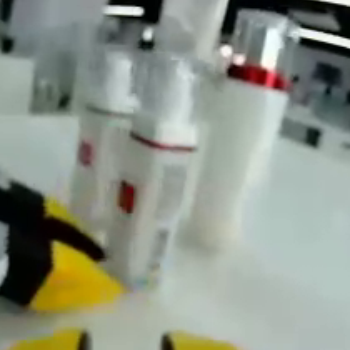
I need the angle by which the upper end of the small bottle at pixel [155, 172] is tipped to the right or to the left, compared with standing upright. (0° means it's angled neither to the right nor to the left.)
Left by 2 degrees.
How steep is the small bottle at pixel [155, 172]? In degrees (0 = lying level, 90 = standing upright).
84 degrees.
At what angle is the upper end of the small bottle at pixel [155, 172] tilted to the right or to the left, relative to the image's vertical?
Right by 10 degrees.
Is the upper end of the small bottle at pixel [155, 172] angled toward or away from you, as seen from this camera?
Toward.
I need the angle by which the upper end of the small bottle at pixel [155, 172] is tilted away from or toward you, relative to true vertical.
Away by 6 degrees.
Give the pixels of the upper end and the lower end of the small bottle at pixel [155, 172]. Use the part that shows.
[175, 57] and [133, 288]
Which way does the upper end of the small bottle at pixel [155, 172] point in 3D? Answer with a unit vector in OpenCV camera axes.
[0.19, -0.96, -0.21]
